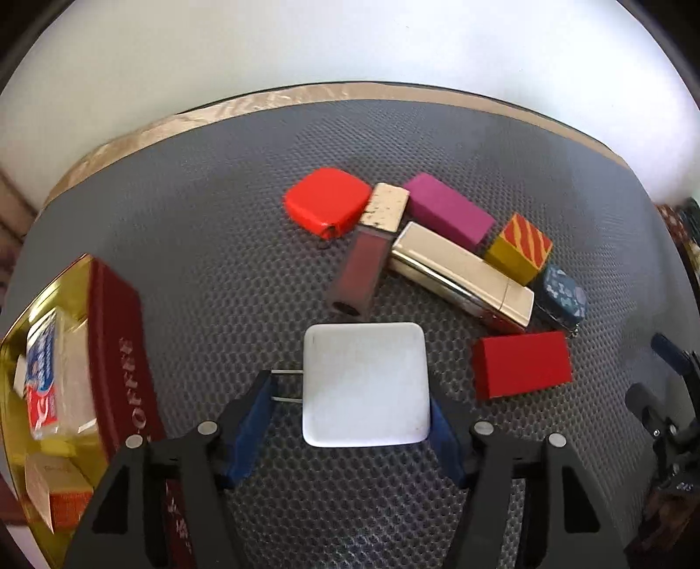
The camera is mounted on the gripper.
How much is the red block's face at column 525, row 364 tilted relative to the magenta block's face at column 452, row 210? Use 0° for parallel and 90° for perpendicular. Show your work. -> Normal (right, down, forward): x=-0.03, y=-0.46, z=-0.89
Other normal: x=-0.03, y=-0.43, z=-0.90
Result: 2 degrees.
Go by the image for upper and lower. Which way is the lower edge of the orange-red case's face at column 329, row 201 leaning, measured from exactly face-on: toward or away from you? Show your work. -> Normal (right, down, forward): x=0.01, y=-0.45, z=-0.89
Result: Toward.
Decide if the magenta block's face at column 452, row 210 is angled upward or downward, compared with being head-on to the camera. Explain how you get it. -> Normal (right, down, forward): x=-0.03, y=-0.43, z=-0.90
Result: Up.
